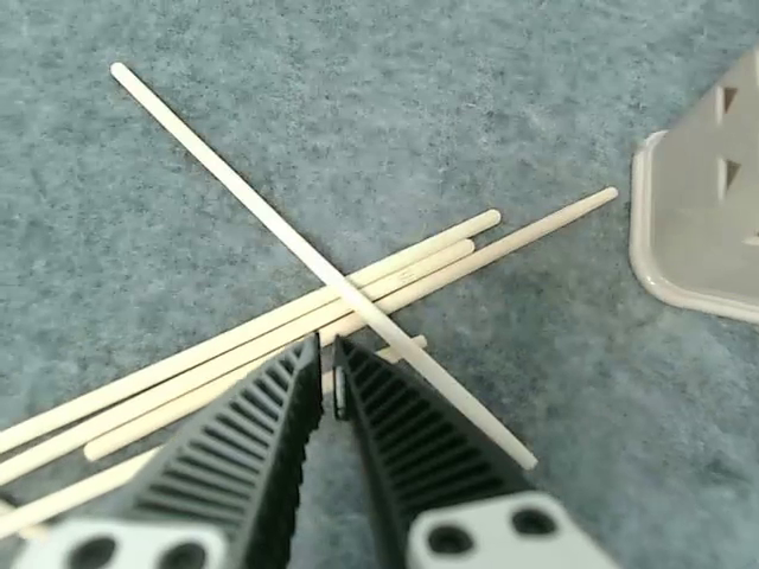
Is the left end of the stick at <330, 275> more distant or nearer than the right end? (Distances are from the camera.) more distant
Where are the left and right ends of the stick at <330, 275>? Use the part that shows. <111, 66> and <531, 467>
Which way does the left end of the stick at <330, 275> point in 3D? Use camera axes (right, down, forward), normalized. [-0.72, -0.68, 0.17]
